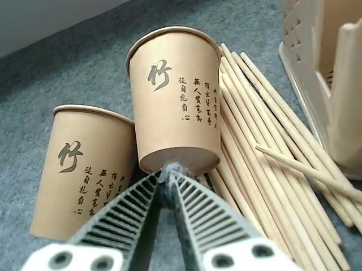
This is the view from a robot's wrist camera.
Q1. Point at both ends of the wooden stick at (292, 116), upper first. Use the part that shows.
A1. (241, 53) and (348, 188)

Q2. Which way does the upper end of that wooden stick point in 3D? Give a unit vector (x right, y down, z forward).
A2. (-0.29, -0.74, 0.61)

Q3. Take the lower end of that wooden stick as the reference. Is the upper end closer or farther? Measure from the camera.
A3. Farther.

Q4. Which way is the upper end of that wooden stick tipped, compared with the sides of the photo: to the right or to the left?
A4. To the left.

